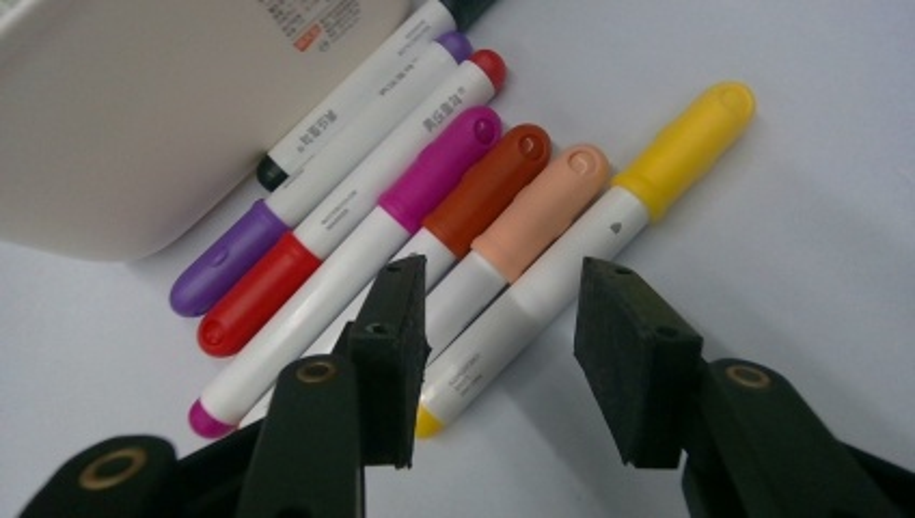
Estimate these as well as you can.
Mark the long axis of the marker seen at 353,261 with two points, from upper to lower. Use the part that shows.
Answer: 493,111 and 196,431
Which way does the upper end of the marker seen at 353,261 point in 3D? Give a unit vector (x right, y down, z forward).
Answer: x=0.68, y=-0.74, z=0.04
